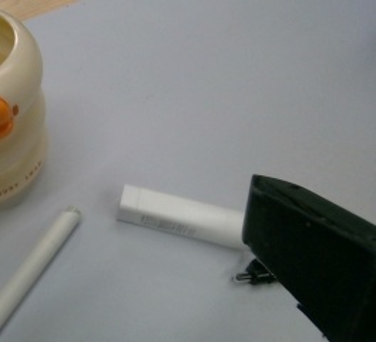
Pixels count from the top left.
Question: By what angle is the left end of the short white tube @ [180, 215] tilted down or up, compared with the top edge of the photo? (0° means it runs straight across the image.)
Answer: Up by 14 degrees

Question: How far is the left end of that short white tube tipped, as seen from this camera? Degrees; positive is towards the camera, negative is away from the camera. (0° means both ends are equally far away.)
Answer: 11

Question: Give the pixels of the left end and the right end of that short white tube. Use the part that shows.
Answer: [119, 200] and [248, 233]

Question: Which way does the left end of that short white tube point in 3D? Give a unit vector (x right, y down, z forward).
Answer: [-0.95, -0.24, -0.18]

